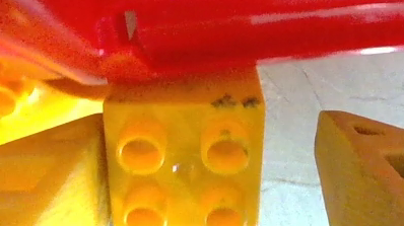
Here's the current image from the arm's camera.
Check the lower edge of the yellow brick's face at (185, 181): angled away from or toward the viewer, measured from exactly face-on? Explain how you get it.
Normal (right, down, forward): x=0.03, y=0.51, z=-0.86
Result: away from the viewer
